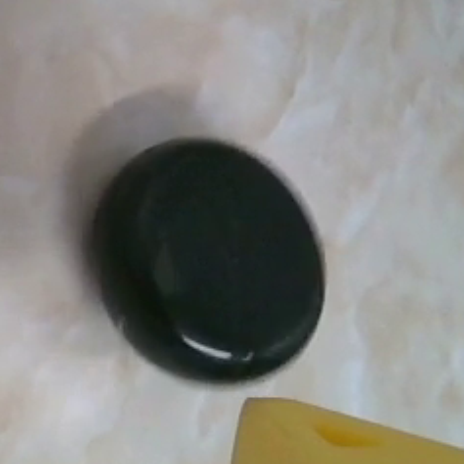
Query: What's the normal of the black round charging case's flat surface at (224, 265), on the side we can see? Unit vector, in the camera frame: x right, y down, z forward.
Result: (0.61, -0.16, -0.78)
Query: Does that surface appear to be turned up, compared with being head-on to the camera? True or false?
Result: True
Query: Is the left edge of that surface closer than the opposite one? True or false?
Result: True
